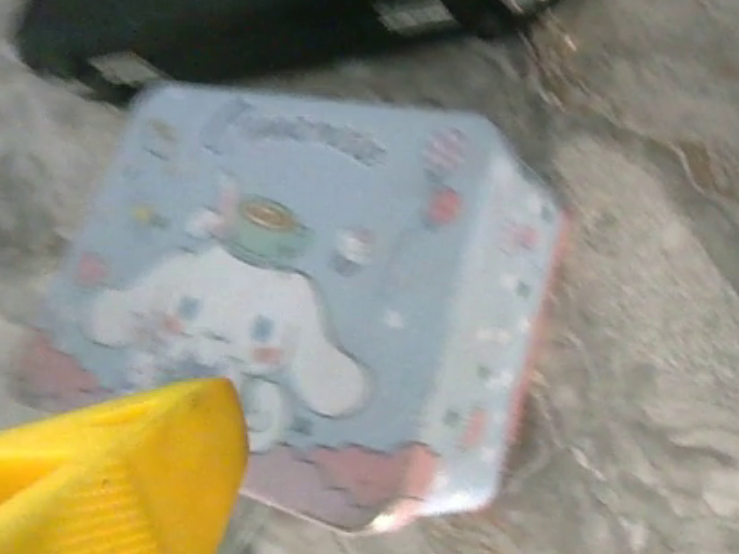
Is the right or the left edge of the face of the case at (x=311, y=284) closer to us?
Right
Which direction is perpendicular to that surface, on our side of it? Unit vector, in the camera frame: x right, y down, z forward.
[-0.55, -0.24, -0.80]
